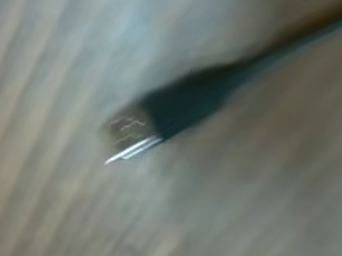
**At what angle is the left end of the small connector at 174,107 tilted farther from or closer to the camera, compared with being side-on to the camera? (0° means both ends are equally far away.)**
13 deg farther from the camera

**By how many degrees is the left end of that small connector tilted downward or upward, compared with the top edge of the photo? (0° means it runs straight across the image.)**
27 deg downward

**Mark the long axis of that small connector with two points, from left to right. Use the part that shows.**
99,146 and 251,68

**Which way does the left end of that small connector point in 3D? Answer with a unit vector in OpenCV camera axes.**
(-0.87, 0.43, 0.25)

